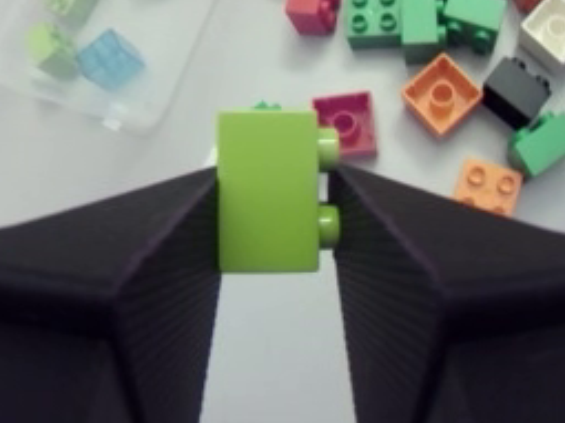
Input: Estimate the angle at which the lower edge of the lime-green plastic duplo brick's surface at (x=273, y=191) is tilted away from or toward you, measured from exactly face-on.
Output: 4° away
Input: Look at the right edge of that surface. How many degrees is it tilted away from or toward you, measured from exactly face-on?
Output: 1° toward
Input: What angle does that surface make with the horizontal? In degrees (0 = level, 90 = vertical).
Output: 20°
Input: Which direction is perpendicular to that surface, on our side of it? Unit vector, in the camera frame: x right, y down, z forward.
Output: [0.00, 0.12, -0.99]
